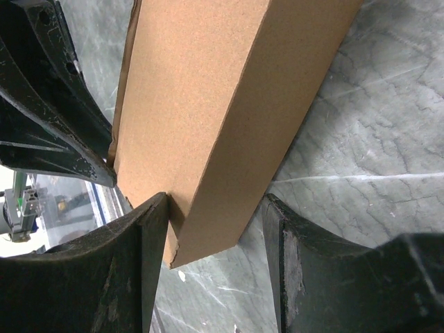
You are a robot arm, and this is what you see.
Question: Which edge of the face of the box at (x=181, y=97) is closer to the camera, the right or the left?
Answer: right

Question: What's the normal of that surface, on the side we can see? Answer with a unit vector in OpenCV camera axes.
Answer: x=-0.74, y=0.10, z=-0.66

